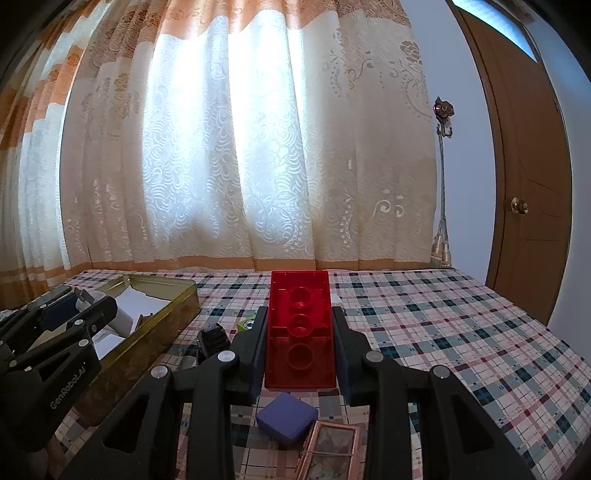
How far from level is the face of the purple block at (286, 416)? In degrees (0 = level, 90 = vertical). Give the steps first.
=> Normal (right, down, forward): [-0.02, -0.98, -0.21]
Up: [-0.02, -0.98, -0.21]
Result: 0°
